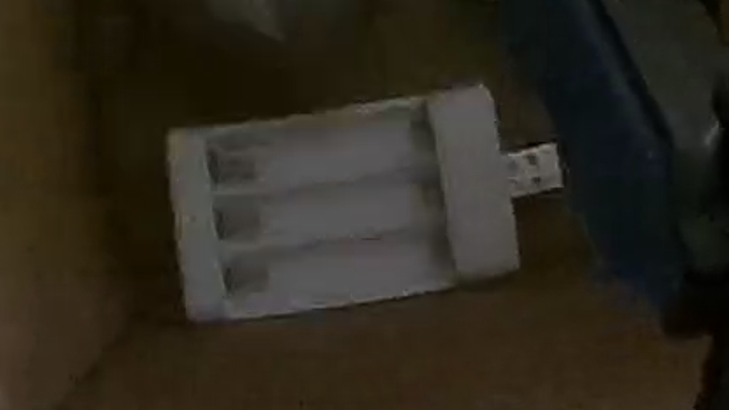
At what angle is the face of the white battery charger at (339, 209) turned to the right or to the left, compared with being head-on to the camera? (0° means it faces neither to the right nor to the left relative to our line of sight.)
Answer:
To the right by 4°
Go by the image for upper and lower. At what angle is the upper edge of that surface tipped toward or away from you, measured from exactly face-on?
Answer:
Toward me by 6°
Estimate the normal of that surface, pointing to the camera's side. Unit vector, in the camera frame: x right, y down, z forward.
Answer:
x=0.09, y=0.09, z=-0.99
